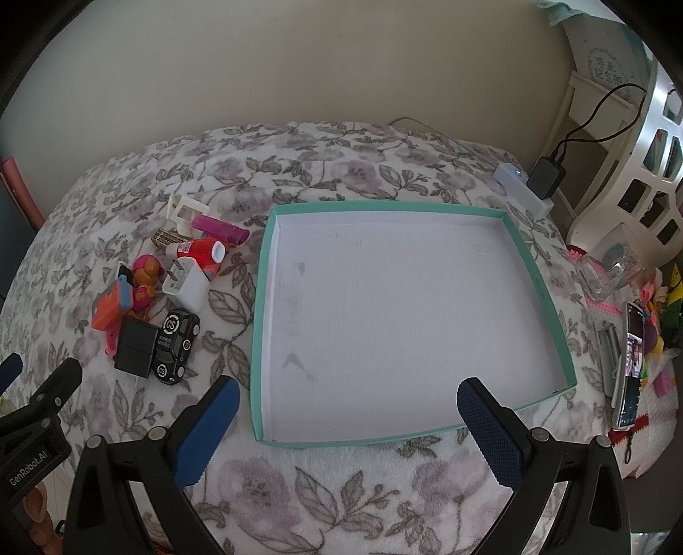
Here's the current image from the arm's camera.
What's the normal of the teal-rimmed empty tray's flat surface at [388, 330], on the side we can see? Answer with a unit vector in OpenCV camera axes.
x=0.01, y=-0.56, z=-0.83
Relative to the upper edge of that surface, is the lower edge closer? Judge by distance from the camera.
yes
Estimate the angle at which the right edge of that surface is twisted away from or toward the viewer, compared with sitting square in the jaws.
1 degree away
